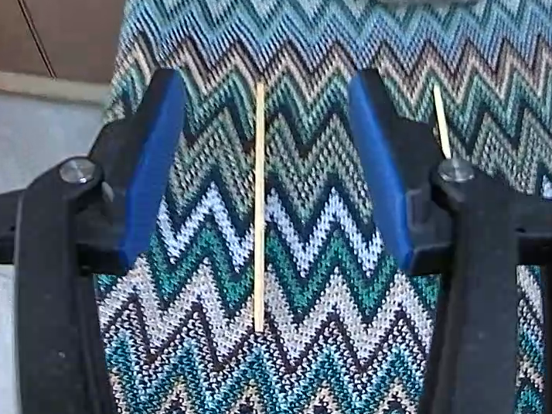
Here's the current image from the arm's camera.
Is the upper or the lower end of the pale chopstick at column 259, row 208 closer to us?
Lower
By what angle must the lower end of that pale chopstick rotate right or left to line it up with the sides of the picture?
0°
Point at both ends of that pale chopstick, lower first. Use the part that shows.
column 258, row 333 and column 260, row 81
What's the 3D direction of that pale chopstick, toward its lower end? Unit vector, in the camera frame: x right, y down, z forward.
x=0.01, y=0.93, z=-0.36
